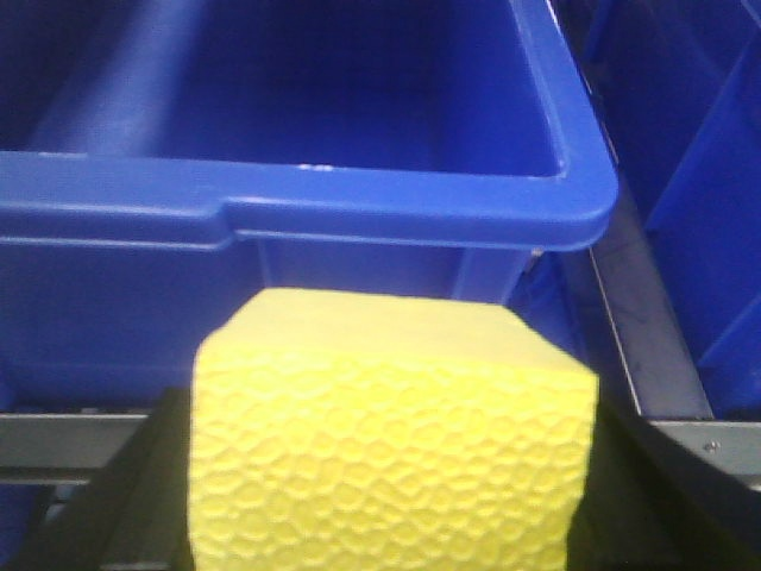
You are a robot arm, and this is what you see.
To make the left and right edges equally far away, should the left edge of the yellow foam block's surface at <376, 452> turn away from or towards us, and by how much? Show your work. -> Normal (right, down, forward): x=0.11, y=0.13, z=-0.99
Result: Turn it 6 deg away from us
